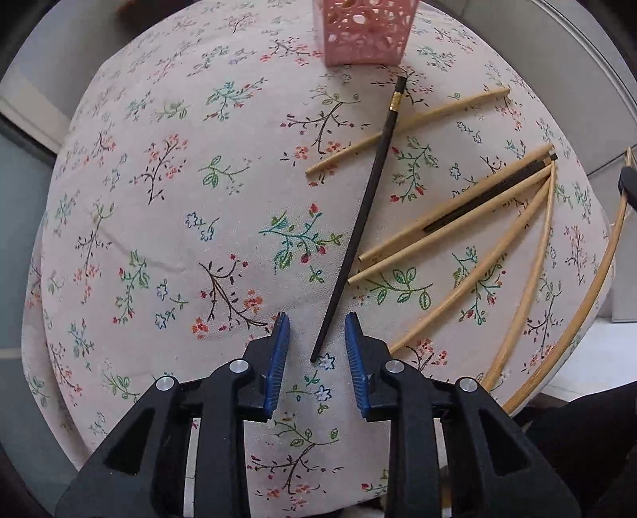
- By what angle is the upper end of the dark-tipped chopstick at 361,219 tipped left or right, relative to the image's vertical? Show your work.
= Ends: upper 402,76; lower 312,362
Result: 18 degrees right
